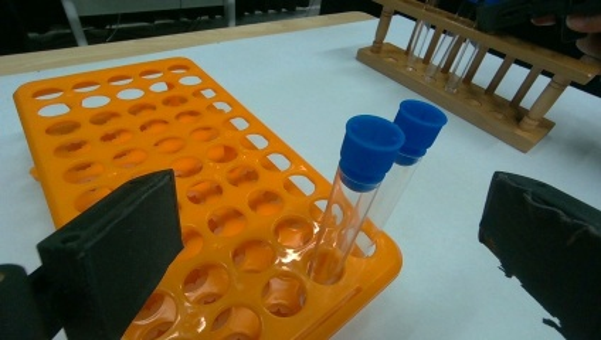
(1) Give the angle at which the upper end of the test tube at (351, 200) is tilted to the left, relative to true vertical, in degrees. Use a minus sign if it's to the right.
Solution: 0
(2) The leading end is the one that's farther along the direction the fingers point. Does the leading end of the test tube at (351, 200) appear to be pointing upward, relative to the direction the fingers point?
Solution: No.
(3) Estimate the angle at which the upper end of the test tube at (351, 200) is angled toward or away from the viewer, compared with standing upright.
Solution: 2 deg toward the viewer.
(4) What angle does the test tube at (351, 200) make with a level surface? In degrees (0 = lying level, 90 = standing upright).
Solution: 88 deg.
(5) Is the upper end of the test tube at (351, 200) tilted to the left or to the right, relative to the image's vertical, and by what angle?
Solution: 21 deg to the right.
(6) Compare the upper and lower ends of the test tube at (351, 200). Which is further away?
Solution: The lower end.
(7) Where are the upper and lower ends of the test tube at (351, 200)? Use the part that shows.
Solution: (381, 118) and (319, 283)
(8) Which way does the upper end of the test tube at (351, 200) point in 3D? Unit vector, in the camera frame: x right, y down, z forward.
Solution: [0.12, -0.70, -0.71]
